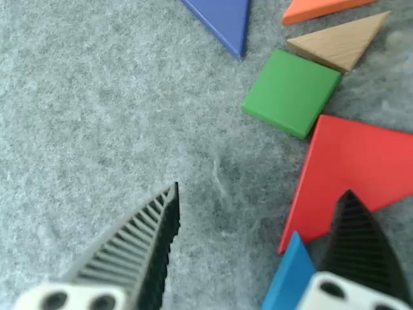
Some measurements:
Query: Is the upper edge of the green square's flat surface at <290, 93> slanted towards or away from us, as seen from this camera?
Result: Away from us
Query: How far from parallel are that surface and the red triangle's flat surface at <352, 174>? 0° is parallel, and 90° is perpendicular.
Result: 1°
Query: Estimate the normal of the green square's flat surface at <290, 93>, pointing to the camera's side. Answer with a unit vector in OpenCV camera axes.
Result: x=-0.24, y=-0.18, z=-0.95
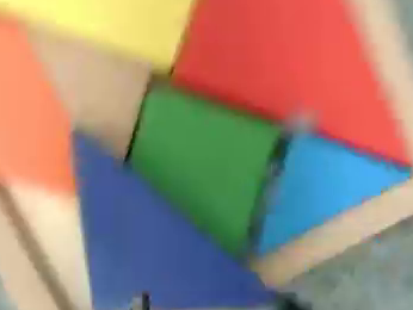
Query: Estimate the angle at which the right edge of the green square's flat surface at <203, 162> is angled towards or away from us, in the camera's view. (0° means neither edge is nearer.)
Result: 2° away from us
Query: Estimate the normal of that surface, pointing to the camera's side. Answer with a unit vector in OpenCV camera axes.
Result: x=0.05, y=-0.03, z=-1.00
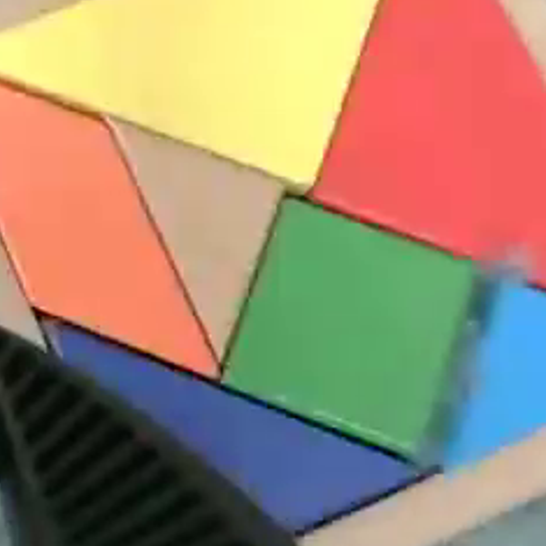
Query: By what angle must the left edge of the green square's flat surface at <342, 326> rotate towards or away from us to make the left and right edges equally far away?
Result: Turn it 14° away from us
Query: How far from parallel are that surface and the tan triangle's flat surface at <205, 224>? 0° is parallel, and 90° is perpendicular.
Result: 0°
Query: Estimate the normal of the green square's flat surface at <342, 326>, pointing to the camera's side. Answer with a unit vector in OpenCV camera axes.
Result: x=0.17, y=-0.18, z=-0.97
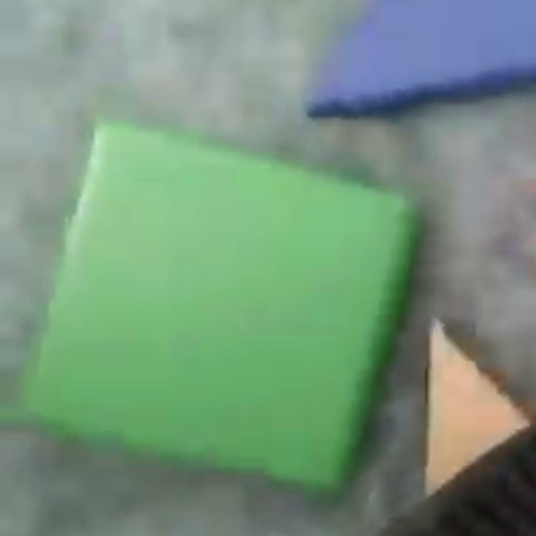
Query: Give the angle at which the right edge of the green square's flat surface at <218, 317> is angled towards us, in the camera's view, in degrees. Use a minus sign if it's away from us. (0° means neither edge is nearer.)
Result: 16
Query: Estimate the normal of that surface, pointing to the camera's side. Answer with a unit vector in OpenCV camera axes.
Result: x=-0.24, y=0.08, z=-0.97
